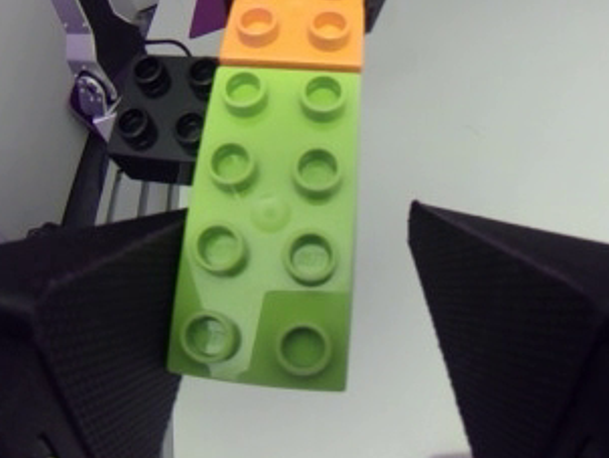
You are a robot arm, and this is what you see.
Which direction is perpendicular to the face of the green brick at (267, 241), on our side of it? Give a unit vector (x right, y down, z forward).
x=-0.07, y=-0.14, z=-0.99

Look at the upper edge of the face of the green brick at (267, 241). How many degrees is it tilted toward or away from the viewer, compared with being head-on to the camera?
away by 7 degrees

